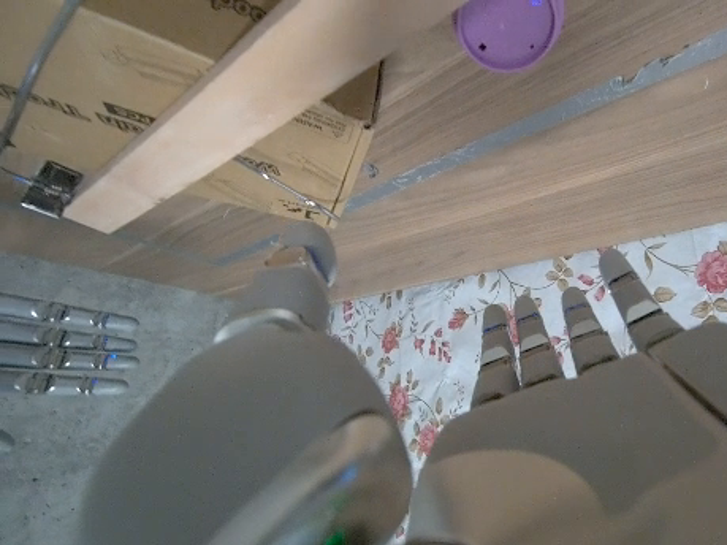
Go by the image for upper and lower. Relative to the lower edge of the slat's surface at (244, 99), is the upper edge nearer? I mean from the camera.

Yes

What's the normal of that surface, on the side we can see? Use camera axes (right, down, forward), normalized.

(-0.23, 0.91, -0.36)

